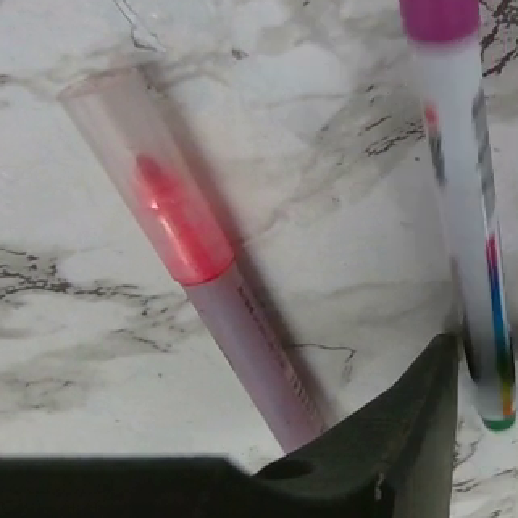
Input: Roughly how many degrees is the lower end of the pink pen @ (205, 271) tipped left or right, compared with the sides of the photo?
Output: 30 degrees right.
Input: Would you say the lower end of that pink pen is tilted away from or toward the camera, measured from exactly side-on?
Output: Away.
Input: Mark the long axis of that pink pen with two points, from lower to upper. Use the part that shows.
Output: (305, 443) and (93, 77)
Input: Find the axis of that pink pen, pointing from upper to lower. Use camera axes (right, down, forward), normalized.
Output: x=0.38, y=0.81, z=0.45
